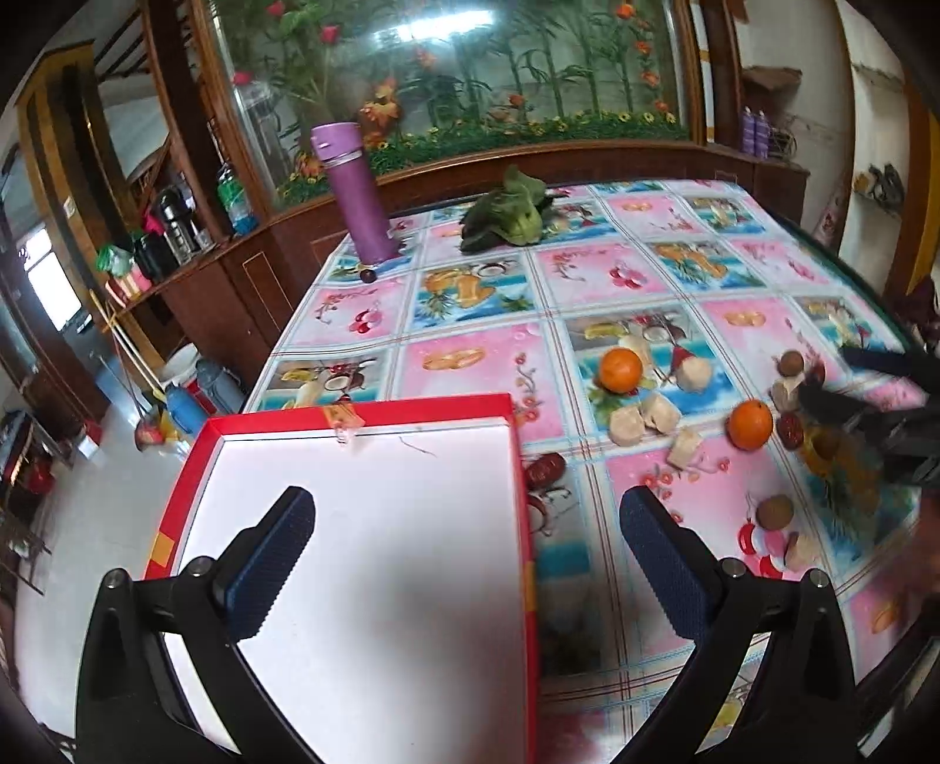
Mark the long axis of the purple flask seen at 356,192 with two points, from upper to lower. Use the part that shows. 332,119 and 382,265
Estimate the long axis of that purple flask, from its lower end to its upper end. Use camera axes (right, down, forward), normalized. (-0.19, -0.70, -0.69)
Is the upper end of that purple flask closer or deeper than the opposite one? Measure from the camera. Closer
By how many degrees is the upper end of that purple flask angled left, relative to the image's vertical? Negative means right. 19
